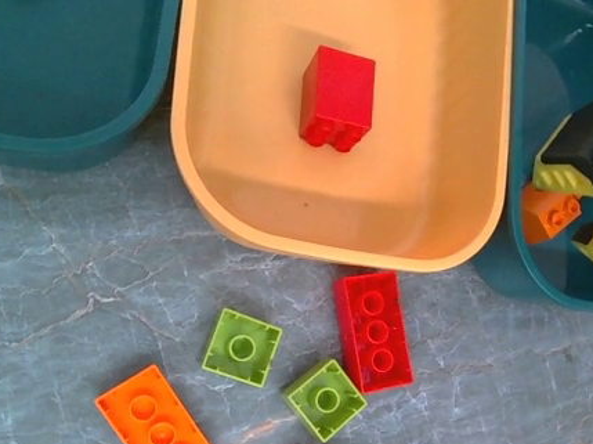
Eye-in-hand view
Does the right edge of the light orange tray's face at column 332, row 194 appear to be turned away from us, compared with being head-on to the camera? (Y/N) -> Y
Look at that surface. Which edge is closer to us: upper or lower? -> The lower edge
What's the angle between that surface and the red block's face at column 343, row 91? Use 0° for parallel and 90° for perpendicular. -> 2°
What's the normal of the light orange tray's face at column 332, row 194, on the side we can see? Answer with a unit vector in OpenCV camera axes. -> x=0.26, y=-0.22, z=-0.94
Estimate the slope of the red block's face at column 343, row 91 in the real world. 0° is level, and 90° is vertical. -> 1°
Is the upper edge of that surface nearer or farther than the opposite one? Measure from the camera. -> Farther
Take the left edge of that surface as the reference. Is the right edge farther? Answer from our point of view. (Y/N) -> Y
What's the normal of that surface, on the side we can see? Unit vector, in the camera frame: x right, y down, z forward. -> x=0.23, y=-0.22, z=-0.95
